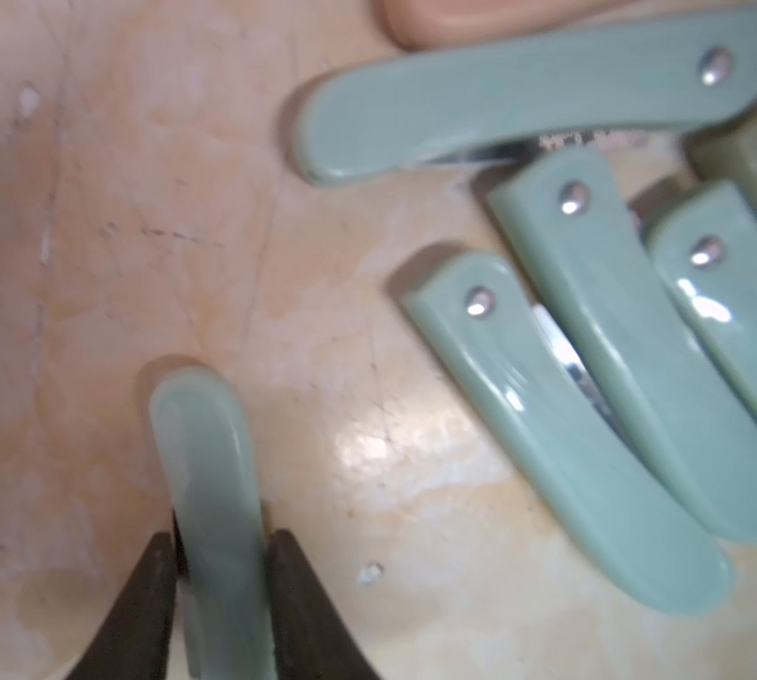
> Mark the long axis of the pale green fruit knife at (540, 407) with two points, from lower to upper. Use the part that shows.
(684, 615) and (441, 266)
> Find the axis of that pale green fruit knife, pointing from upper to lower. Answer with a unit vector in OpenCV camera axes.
[0.55, 0.79, 0.28]
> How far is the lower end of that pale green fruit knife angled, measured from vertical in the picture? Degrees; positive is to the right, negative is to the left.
35
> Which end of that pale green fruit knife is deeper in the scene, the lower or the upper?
The lower end
